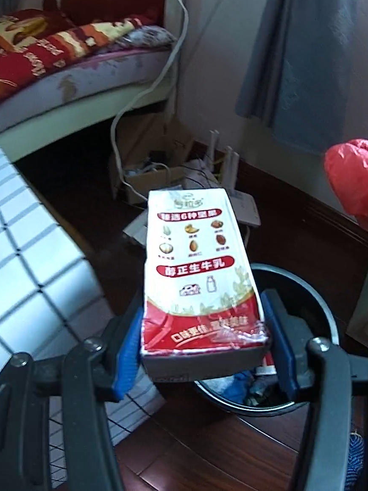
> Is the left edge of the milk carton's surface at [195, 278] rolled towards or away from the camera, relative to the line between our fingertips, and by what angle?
Towards by 1°
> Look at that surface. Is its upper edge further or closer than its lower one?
Further
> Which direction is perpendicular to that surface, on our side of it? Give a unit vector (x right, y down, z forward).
[-0.03, -0.68, -0.73]
